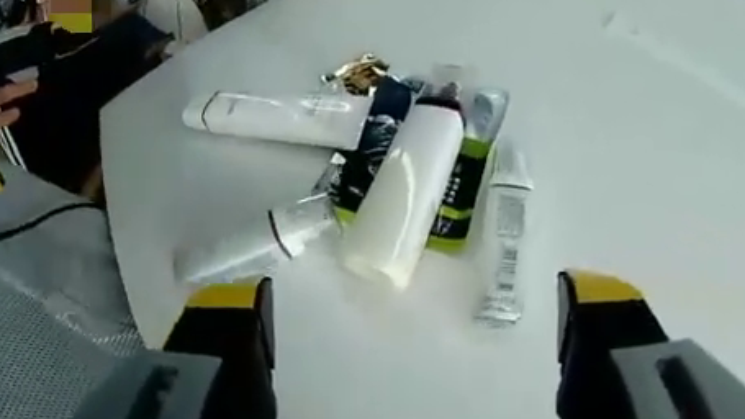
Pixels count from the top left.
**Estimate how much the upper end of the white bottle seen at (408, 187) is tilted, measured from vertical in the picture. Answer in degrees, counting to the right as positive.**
20

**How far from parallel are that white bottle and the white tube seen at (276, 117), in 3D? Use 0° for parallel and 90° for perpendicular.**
77 deg

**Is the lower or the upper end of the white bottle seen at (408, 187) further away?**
Upper

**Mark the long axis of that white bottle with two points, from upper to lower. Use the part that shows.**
(442, 94) and (373, 279)

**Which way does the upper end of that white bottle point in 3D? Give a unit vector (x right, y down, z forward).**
[0.36, -0.85, 0.38]

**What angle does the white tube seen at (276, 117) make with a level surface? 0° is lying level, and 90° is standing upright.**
6 deg

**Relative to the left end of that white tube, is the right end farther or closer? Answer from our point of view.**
Closer

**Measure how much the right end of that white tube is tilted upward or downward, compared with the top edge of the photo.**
Down by 4 deg

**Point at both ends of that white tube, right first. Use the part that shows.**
(369, 123) and (184, 111)

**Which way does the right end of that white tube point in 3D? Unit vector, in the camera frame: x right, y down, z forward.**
[0.99, 0.08, -0.13]

